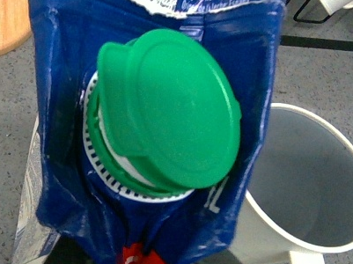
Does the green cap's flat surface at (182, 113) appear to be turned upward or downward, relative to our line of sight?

up

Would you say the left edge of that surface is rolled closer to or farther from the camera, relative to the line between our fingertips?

closer

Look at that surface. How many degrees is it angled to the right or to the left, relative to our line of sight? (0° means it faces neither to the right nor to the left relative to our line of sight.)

right by 37 degrees

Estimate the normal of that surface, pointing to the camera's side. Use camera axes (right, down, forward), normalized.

[0.58, -0.16, -0.80]

